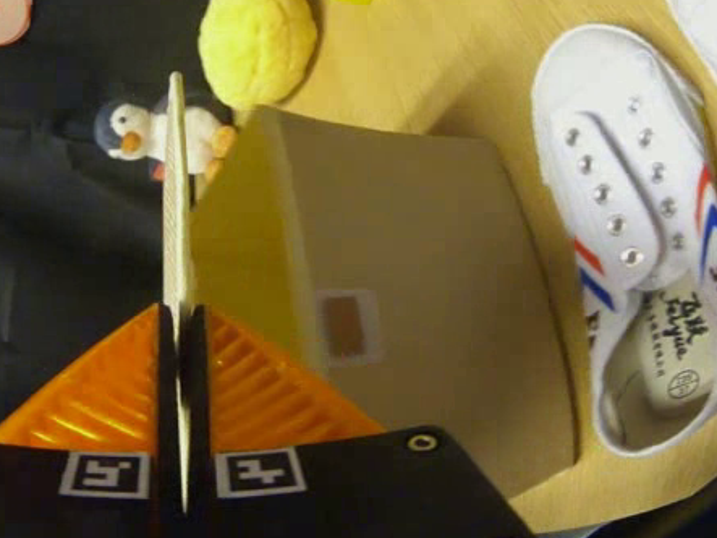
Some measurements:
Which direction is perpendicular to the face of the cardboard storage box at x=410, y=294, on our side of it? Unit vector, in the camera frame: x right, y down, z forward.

[0.53, -0.36, -0.77]

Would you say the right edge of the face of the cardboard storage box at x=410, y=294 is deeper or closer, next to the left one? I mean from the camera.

Deeper.

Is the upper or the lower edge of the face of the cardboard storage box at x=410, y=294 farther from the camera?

Upper.

